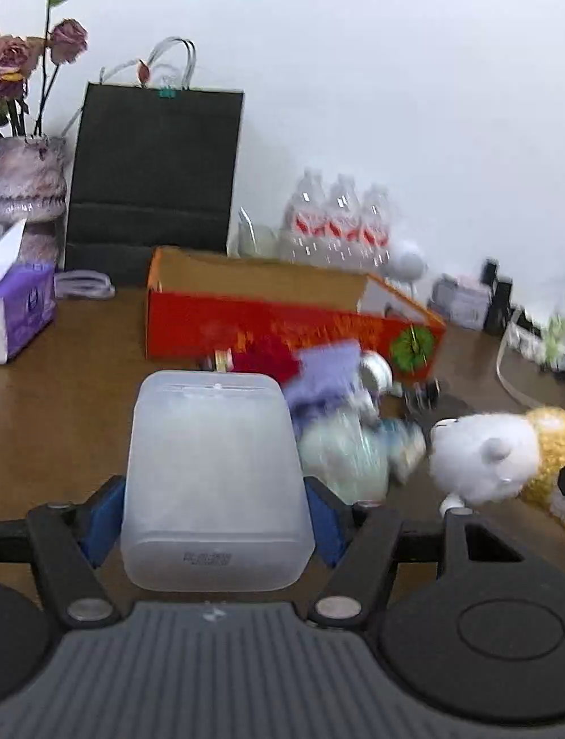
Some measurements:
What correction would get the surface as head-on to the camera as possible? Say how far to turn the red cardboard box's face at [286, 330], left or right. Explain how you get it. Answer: Normal (right, down, forward): x=0.21, y=0.47, z=-0.86
Result: turn it left by 14°
